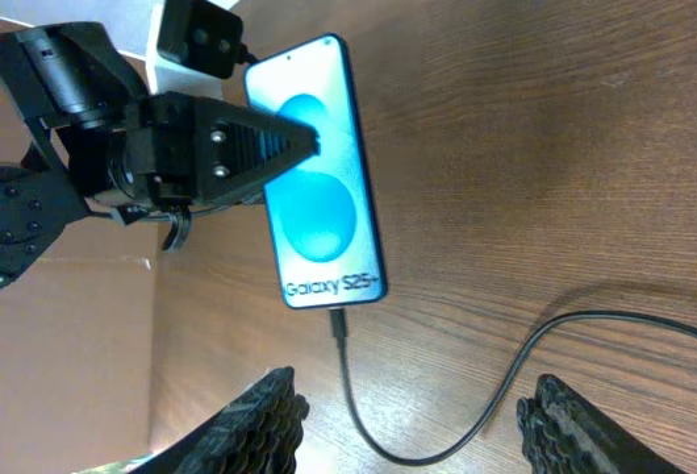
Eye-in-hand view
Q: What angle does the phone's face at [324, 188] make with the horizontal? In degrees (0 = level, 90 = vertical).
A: 25°
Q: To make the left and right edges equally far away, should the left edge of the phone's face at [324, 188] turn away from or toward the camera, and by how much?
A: turn it 34° toward the camera
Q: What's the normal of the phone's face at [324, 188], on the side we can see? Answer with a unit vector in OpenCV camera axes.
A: (-0.51, 0.10, -0.85)
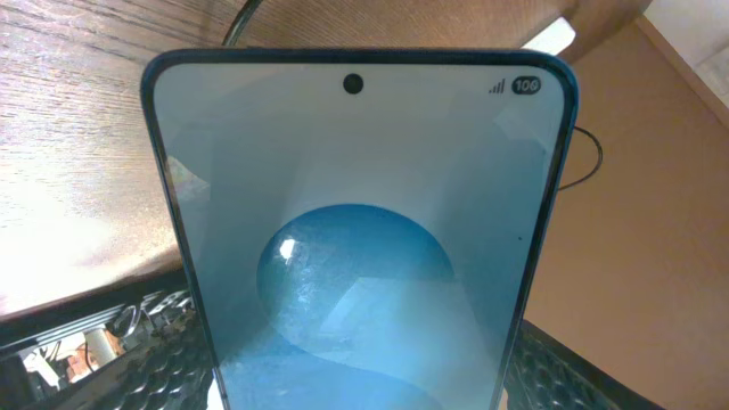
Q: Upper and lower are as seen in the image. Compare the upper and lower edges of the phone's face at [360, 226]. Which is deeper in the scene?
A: lower
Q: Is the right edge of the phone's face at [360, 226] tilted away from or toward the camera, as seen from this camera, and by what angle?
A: 3° toward
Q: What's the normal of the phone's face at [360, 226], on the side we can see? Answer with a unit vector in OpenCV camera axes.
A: (-0.04, 0.41, -0.91)
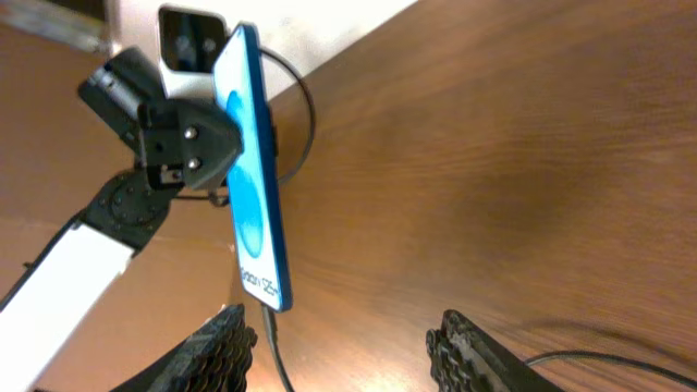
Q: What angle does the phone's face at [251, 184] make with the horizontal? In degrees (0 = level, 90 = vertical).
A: 18°
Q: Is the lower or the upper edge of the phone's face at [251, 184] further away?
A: lower
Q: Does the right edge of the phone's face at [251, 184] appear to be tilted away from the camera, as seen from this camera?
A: no
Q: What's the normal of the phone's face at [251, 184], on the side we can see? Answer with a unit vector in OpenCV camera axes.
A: (-0.82, 0.13, -0.55)
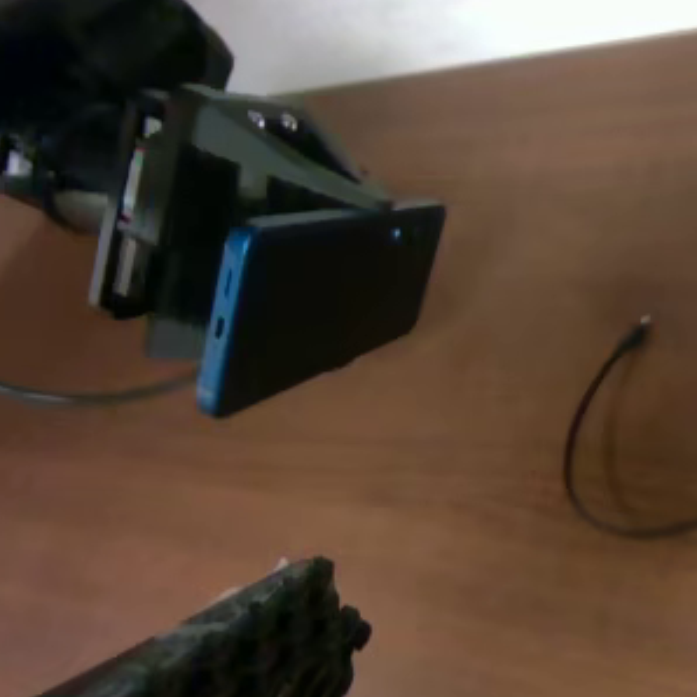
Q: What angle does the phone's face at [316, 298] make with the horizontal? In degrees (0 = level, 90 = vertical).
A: 65°
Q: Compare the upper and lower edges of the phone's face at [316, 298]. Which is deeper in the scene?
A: lower
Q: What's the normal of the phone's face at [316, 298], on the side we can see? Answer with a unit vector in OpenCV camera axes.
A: (0.83, 0.31, -0.46)
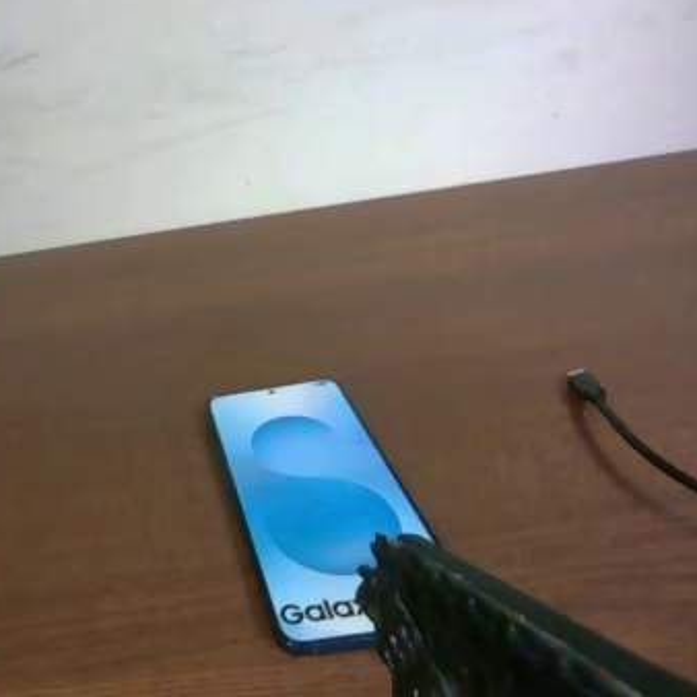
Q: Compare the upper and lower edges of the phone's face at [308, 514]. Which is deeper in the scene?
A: upper
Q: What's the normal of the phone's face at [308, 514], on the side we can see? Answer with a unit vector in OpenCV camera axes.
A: (0.04, -0.83, -0.55)
